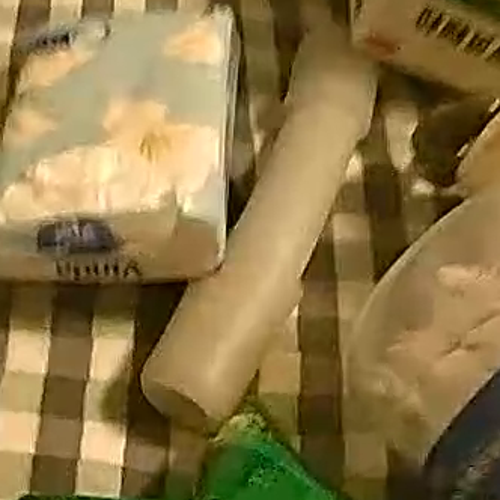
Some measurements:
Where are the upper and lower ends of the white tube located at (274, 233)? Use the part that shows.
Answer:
(358, 40) and (185, 425)
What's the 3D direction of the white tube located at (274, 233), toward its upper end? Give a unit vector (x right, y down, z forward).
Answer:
x=0.34, y=-0.73, z=0.59
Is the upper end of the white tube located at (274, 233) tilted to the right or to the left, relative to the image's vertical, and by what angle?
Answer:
right by 24°
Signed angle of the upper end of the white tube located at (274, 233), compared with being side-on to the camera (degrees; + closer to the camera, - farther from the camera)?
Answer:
-40
